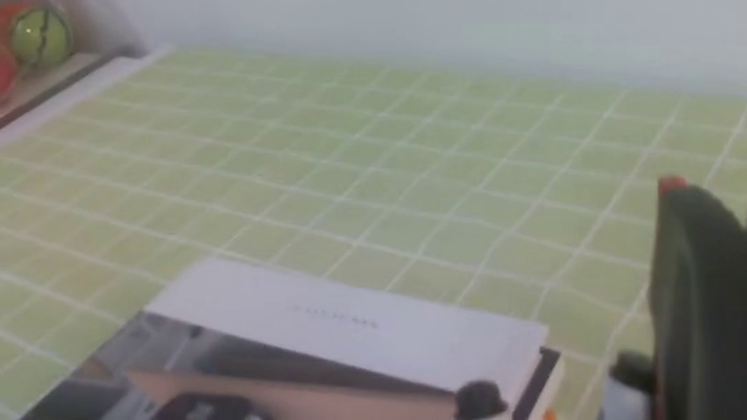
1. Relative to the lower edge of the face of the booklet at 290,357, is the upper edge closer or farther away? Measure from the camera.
Farther away.
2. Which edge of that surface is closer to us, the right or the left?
Right.
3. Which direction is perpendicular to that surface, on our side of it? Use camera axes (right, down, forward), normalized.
(-0.23, -0.81, -0.55)
